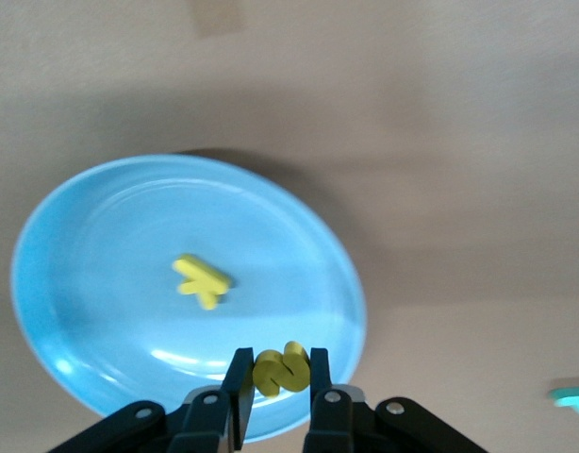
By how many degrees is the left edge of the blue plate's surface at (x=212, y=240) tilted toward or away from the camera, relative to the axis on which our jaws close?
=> Away by 1 degree
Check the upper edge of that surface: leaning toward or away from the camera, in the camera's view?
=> Toward
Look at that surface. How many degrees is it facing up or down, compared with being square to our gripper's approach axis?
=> Down by 19 degrees
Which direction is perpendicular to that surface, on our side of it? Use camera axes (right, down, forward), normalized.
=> x=-0.06, y=0.40, z=-0.91
